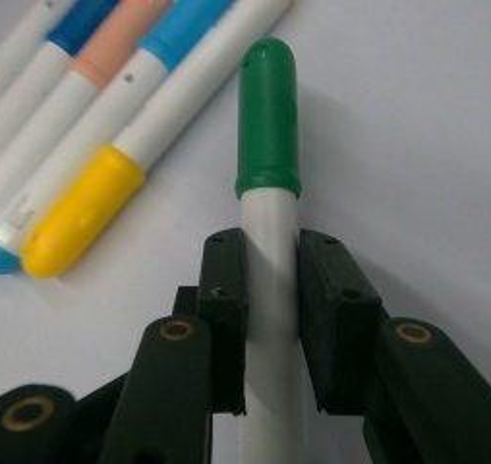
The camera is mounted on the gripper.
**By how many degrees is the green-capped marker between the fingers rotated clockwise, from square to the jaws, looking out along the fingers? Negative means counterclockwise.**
4

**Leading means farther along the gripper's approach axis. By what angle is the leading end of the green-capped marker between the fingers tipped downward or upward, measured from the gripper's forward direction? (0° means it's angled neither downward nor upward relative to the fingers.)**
57 degrees up

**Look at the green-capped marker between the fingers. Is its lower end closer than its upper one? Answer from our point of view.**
yes

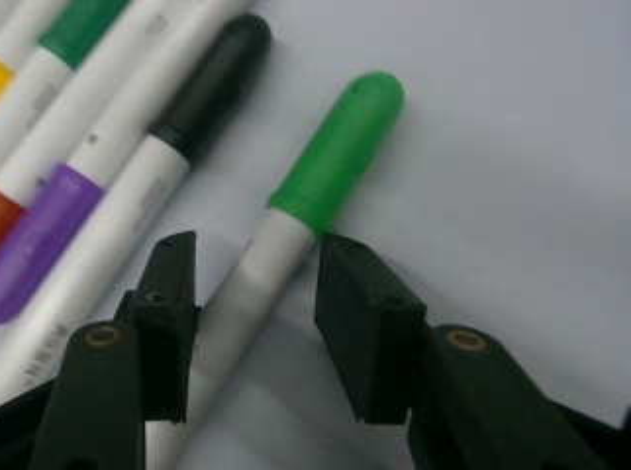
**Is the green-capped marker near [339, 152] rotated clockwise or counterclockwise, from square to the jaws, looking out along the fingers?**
CW

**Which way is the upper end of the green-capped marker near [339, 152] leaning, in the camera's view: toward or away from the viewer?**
away

